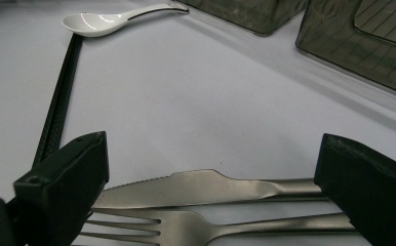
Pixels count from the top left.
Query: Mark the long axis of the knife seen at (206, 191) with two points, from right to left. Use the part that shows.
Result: (324, 187) and (94, 195)
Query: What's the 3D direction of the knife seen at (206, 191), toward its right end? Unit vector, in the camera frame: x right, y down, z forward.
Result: [0.99, -0.07, -0.08]
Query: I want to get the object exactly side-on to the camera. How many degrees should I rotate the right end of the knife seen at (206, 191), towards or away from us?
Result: turn it 4 degrees away from us
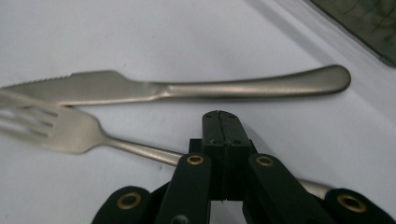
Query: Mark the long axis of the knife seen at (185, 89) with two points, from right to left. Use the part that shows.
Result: (350, 87) and (4, 91)
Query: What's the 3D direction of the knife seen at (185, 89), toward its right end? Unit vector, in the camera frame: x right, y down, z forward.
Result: [1.00, -0.01, -0.01]
